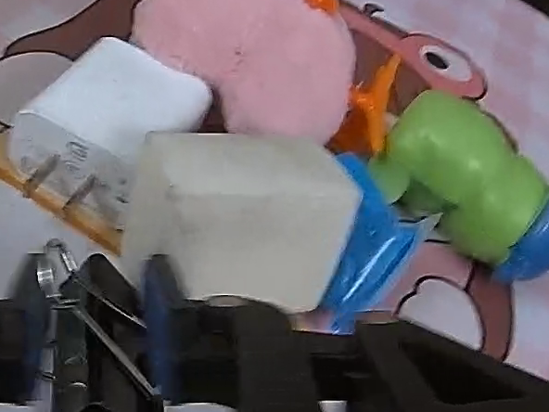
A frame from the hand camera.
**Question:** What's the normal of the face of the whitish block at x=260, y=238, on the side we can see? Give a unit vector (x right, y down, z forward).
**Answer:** [0.39, 0.50, -0.77]

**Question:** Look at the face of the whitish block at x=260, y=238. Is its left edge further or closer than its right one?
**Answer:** closer

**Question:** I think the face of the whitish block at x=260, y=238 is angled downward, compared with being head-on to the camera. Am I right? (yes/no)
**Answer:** yes

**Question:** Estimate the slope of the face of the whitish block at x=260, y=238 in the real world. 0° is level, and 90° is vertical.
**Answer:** 70 deg

